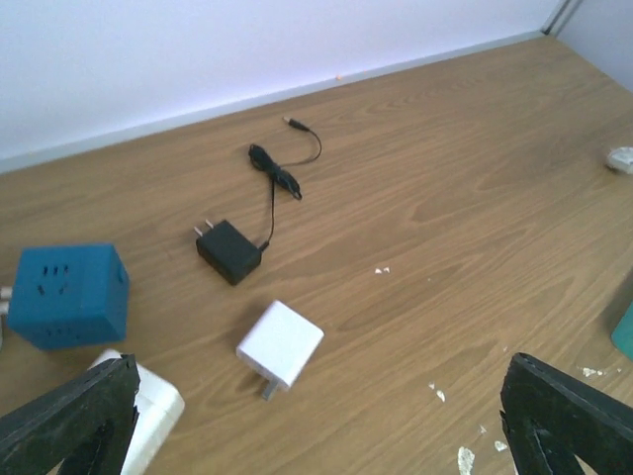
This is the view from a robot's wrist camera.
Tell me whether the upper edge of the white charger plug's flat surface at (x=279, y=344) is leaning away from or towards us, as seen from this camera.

Away from us

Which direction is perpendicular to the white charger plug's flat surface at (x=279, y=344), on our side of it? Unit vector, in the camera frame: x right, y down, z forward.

[0.18, -0.54, -0.82]

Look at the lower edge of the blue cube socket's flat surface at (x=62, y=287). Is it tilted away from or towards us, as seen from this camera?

Towards us

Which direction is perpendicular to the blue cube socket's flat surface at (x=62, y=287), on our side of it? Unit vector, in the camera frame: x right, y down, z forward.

[0.18, -0.52, -0.84]

